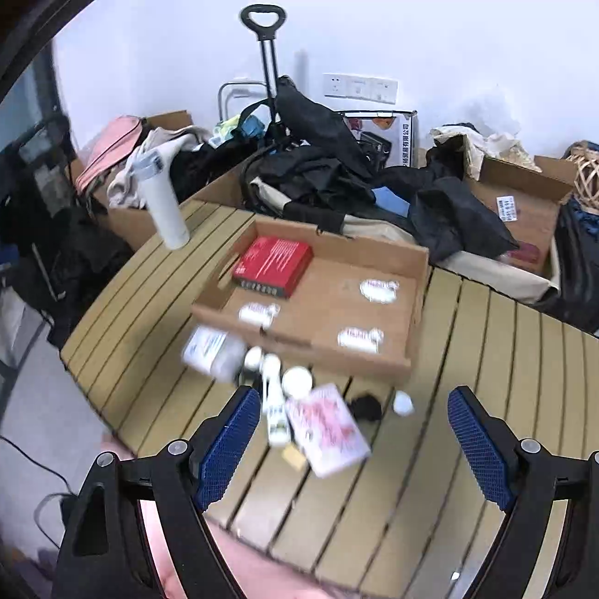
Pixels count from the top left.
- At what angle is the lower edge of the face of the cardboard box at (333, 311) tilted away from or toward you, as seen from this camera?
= toward by 34 degrees
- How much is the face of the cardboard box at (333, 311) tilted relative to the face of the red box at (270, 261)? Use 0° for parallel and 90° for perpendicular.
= 0 degrees
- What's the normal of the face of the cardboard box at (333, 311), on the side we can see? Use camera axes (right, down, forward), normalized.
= x=-0.12, y=-0.60, z=-0.79
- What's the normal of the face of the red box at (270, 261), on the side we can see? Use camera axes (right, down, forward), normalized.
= x=-0.12, y=-0.60, z=-0.79
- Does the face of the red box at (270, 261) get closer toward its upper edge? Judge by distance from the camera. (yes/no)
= no
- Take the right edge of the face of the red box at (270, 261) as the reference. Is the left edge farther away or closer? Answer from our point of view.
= farther away
